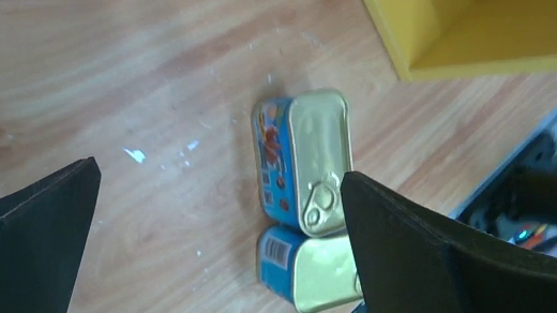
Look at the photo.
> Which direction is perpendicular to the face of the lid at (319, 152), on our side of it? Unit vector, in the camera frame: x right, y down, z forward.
x=0.57, y=0.08, z=-0.82
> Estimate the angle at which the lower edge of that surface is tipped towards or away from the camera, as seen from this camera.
Away from the camera by 6°
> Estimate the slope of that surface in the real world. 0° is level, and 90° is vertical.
1°
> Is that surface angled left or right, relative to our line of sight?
Right
